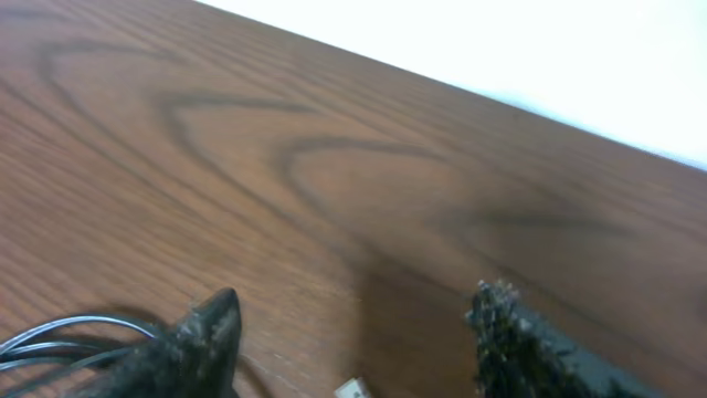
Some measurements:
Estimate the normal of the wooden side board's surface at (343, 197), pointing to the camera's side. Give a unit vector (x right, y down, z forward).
x=0.01, y=-0.49, z=-0.87
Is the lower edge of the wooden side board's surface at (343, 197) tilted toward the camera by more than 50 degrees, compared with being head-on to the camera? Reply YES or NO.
NO
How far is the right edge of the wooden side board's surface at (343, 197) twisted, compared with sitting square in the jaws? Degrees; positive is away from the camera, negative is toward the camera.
0
